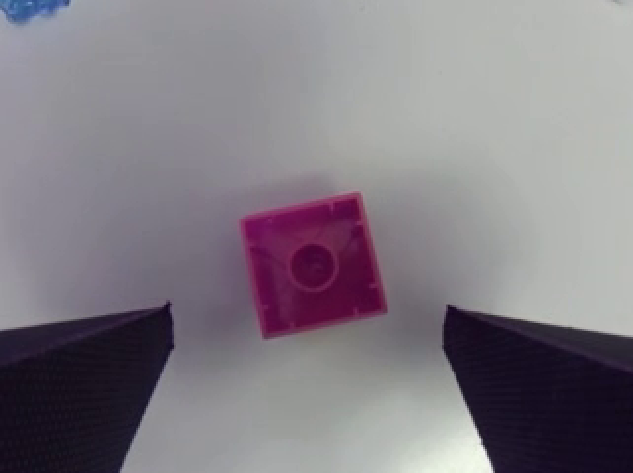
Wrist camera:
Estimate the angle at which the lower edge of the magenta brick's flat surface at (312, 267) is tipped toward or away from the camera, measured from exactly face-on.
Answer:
4° toward
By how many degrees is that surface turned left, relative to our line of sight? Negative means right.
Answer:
2
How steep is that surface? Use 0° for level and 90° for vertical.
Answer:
2°
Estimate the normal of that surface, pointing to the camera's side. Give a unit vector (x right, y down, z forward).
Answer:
[-0.03, -0.14, -0.99]
